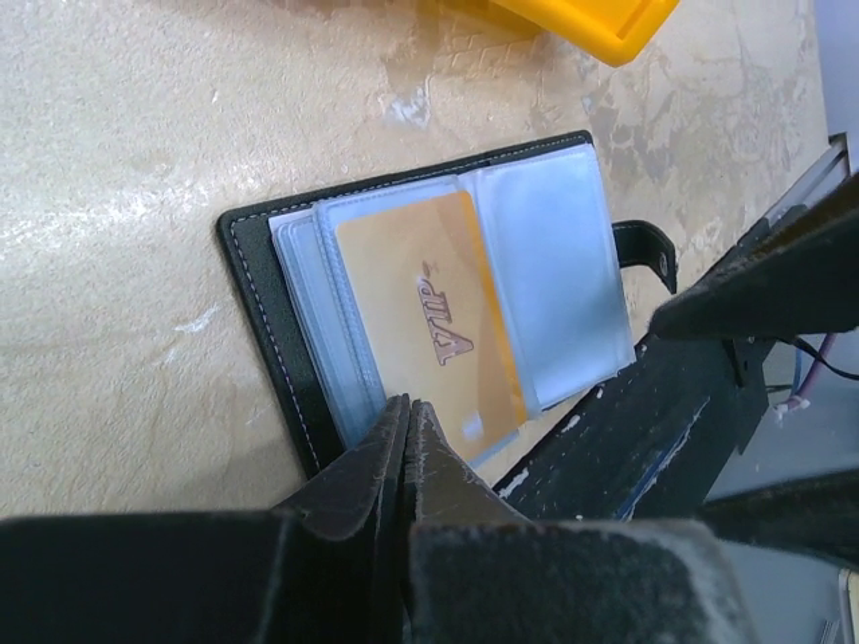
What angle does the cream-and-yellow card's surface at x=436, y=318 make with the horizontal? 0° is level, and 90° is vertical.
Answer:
3°
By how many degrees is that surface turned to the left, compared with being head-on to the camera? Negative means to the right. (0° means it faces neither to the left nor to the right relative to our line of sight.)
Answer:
-38
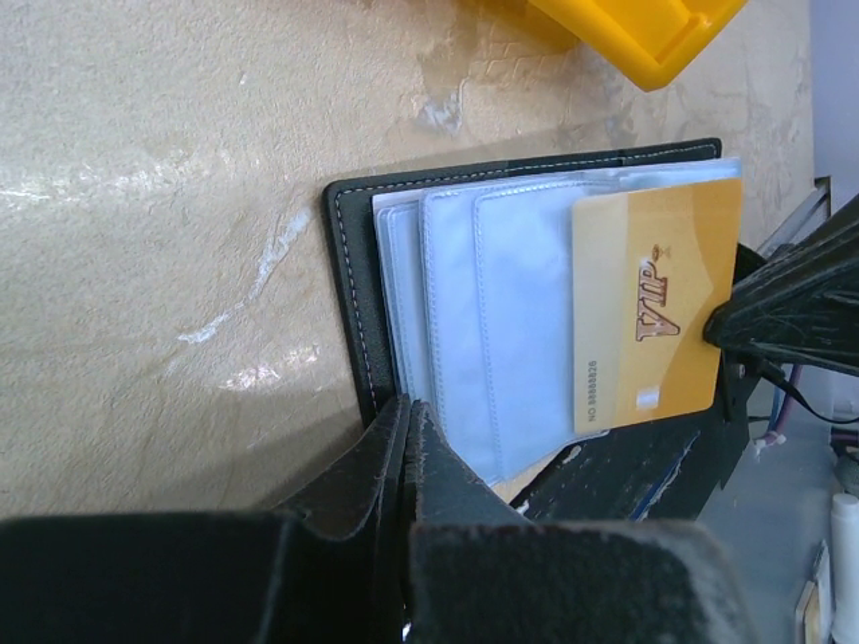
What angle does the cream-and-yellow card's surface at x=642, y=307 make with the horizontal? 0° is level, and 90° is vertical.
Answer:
40°
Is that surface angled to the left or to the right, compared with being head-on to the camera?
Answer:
right
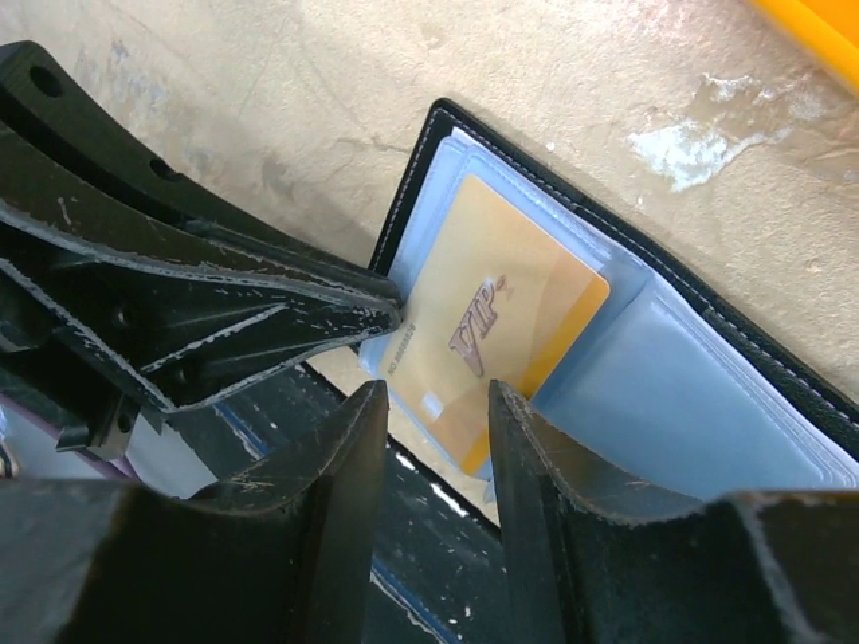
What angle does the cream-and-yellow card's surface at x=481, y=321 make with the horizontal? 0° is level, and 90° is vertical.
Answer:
5°
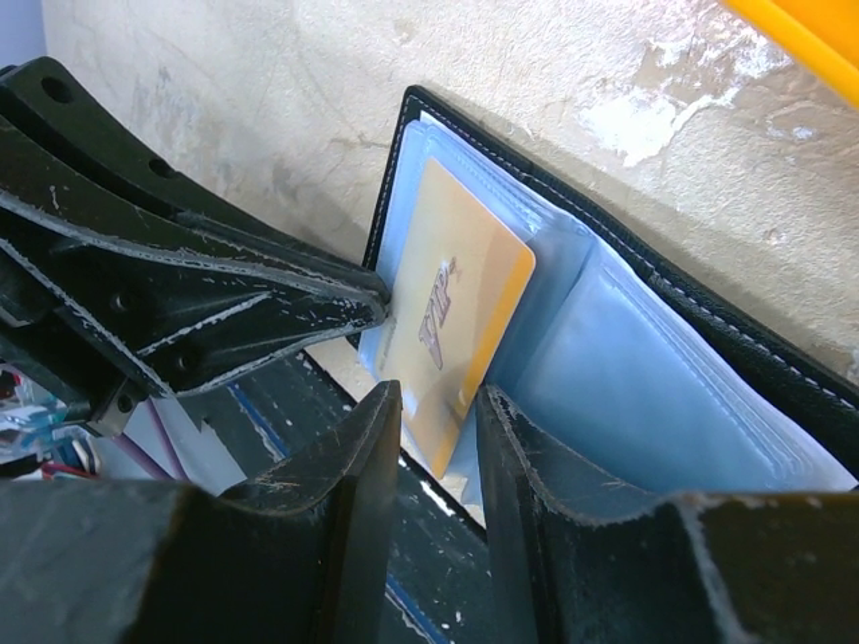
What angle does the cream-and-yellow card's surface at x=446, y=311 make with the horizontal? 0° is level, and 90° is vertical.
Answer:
11°
